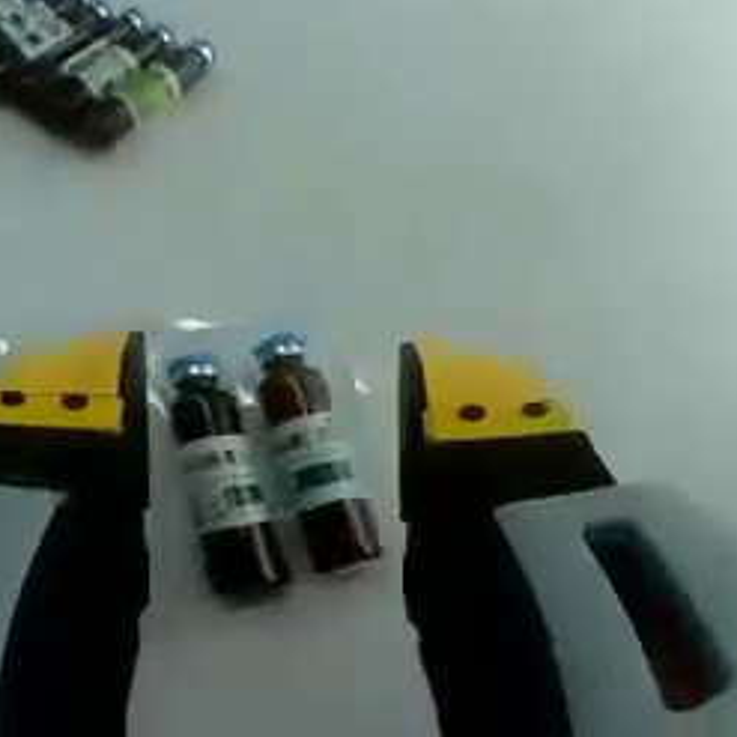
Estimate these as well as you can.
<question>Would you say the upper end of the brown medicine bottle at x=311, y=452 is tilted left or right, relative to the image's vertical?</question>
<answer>Left</answer>
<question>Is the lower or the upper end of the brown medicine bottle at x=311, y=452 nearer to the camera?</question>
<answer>Lower</answer>
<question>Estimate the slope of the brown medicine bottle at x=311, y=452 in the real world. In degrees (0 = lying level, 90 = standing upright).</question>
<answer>1 degree</answer>
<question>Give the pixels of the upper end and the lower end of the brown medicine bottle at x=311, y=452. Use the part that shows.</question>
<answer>x=273, y=335 and x=352, y=566</answer>
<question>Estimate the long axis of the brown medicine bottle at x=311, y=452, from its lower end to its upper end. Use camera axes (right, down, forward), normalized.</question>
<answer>[-0.34, -0.88, 0.33]</answer>
